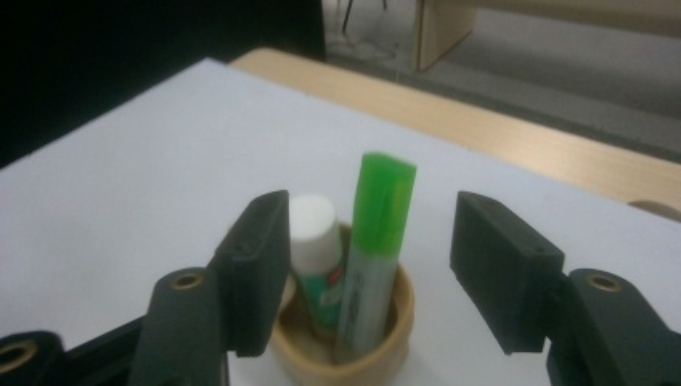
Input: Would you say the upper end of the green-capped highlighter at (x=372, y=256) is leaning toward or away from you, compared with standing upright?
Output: away
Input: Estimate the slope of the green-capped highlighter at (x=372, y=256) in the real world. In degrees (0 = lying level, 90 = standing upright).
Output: 59°
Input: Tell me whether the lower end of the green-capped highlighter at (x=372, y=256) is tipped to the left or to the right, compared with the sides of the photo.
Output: left
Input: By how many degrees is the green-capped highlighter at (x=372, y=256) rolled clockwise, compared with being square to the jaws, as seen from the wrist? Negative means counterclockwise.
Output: 7
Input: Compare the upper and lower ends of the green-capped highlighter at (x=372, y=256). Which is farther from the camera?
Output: lower
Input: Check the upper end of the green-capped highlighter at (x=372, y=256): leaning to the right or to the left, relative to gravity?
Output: right
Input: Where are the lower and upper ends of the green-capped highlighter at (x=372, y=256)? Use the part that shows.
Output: (x=353, y=366) and (x=390, y=155)
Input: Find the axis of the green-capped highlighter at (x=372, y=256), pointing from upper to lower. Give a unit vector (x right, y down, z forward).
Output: x=-0.12, y=0.95, z=0.30
